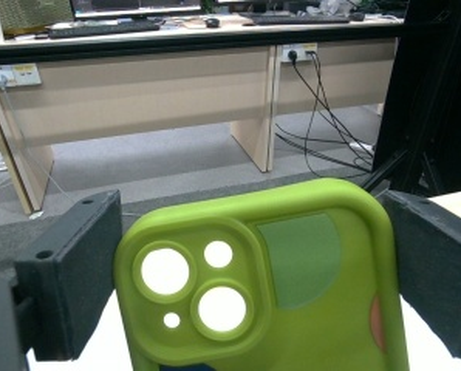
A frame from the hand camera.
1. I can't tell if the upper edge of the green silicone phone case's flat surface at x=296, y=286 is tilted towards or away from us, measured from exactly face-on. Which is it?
Towards us.
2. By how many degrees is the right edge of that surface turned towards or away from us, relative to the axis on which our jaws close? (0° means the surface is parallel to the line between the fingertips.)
0 degrees.
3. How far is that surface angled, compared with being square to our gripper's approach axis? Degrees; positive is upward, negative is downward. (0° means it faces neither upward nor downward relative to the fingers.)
13
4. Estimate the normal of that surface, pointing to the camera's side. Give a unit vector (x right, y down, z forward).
(0.03, 0.08, -1.00)
